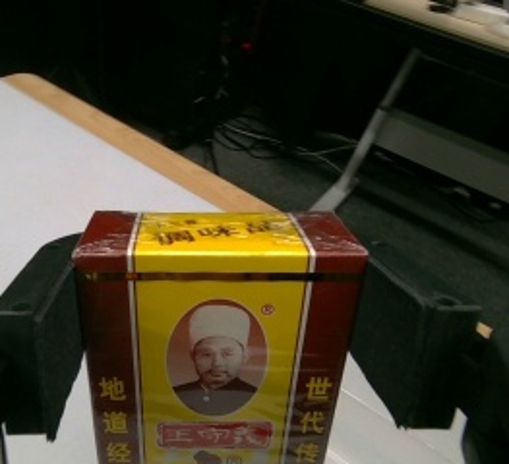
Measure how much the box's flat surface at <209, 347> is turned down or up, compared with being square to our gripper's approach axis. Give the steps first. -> Normal (right, down, forward): (0.18, 0.37, -0.91)
Fingers: (-0.18, -0.31, 0.93)
Result: 4° down
